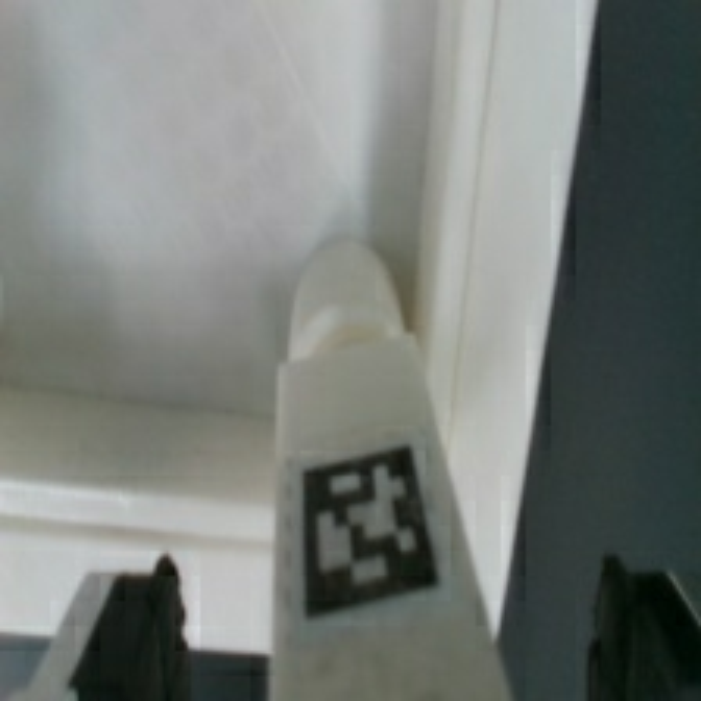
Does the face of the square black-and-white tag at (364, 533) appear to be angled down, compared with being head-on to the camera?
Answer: no
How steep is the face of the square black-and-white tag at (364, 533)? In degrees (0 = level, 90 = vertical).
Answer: 86 degrees
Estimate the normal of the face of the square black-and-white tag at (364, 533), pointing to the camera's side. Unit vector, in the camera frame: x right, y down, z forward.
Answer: [-0.09, -0.85, -0.52]
